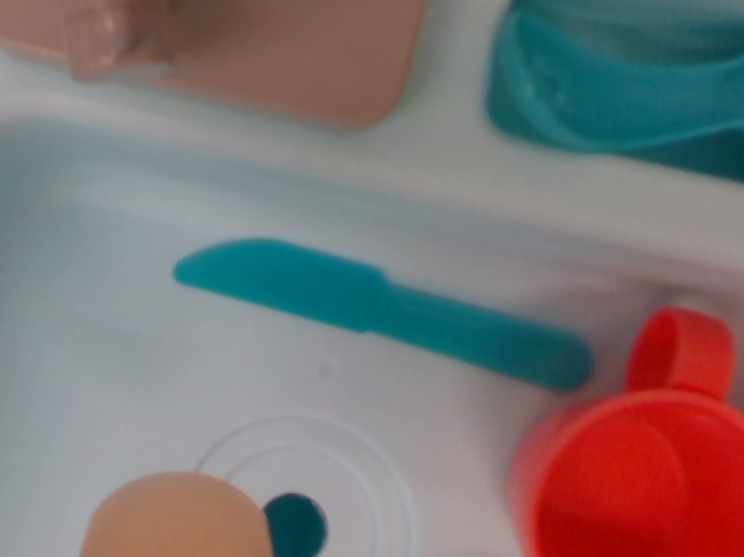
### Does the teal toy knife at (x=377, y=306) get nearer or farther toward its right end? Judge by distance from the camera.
farther

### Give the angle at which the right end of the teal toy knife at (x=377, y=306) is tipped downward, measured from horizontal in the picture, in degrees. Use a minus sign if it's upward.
17

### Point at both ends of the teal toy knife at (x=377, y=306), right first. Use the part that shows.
(x=590, y=371) and (x=181, y=247)

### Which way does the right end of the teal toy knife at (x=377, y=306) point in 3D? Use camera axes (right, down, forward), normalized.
[0.95, 0.29, 0.14]

